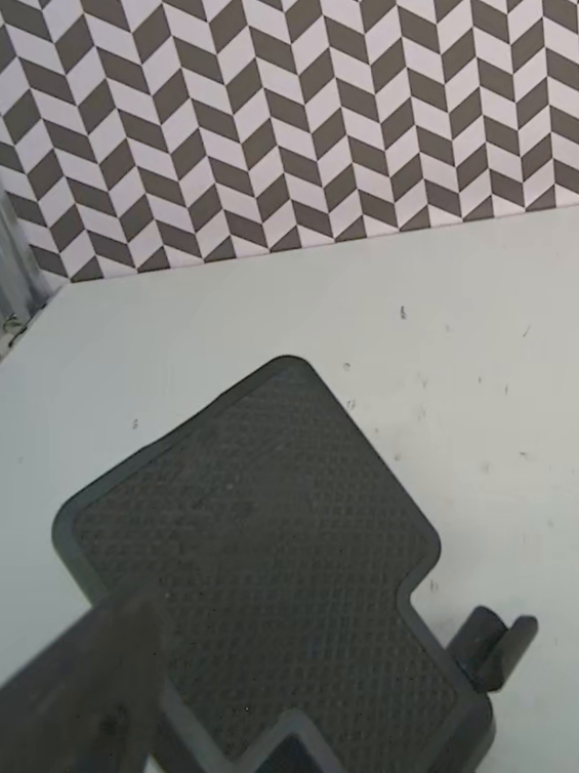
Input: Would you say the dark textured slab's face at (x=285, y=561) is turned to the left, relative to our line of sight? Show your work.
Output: Normal (right, down, forward): [0.22, -0.30, -0.93]
Result: No
